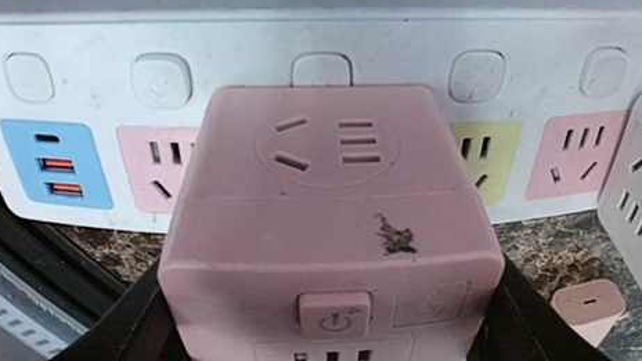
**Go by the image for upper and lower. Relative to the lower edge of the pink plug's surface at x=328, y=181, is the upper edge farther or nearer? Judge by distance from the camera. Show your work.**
Normal (right, down, forward): (-0.01, -0.74, -0.67)
Result: farther

